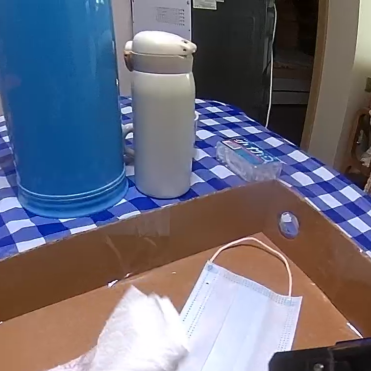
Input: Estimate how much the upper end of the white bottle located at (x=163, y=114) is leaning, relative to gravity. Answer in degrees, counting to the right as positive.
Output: 0
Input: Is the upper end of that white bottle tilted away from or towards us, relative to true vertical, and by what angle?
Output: 0 degrees.
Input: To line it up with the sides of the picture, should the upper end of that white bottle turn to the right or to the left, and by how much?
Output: 0 degrees.
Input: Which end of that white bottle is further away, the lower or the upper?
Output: Lower.
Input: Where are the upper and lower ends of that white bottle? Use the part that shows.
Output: (x=161, y=31) and (x=161, y=198)
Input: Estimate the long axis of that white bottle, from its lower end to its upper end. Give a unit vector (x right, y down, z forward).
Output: (0.08, -0.86, -0.50)
